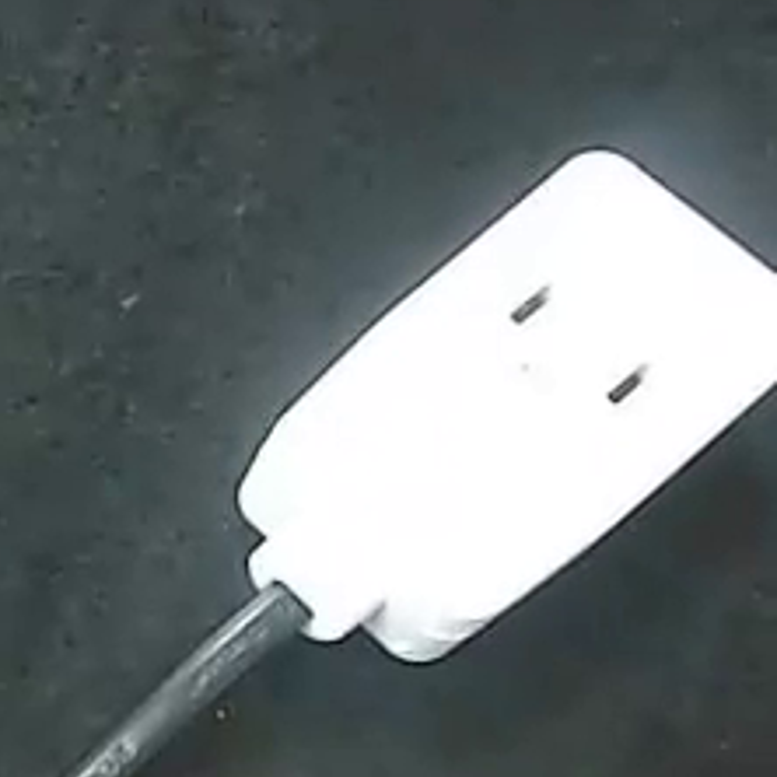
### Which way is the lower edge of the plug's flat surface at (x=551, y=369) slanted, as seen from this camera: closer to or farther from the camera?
closer to the camera

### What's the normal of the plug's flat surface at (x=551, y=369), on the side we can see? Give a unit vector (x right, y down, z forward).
x=0.29, y=-0.40, z=-0.87

